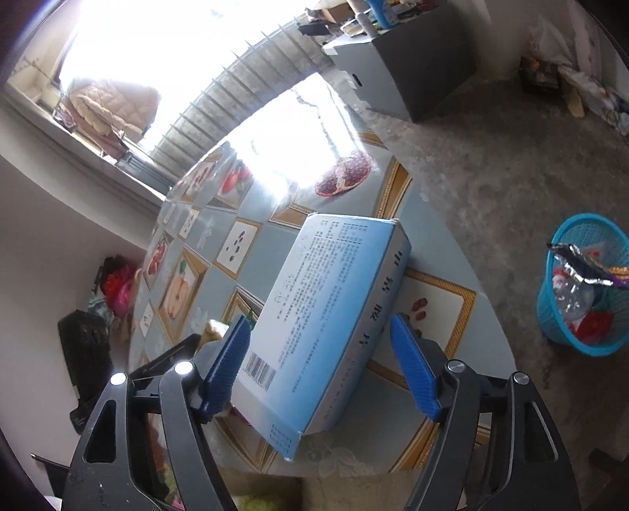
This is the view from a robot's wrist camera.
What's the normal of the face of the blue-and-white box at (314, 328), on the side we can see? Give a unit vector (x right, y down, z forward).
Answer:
x=-0.55, y=-0.37, z=-0.74
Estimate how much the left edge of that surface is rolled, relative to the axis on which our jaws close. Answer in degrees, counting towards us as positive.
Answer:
-32
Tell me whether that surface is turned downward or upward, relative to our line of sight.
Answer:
up
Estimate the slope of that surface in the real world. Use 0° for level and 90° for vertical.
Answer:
1 degree
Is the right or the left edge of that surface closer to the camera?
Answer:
right
